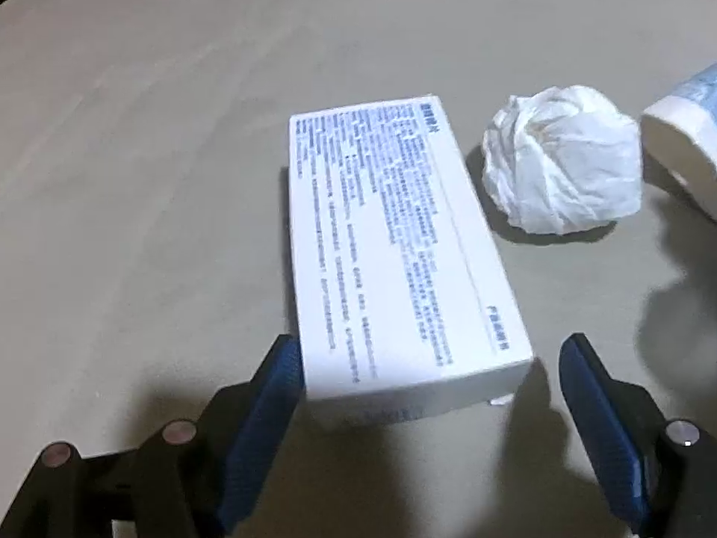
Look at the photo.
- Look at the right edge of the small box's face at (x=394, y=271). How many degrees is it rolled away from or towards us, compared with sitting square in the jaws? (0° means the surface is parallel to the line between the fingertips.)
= away by 1°
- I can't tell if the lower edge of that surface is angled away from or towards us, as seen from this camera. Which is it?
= towards
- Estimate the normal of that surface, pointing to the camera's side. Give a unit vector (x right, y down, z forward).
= x=-0.10, y=-0.52, z=-0.85
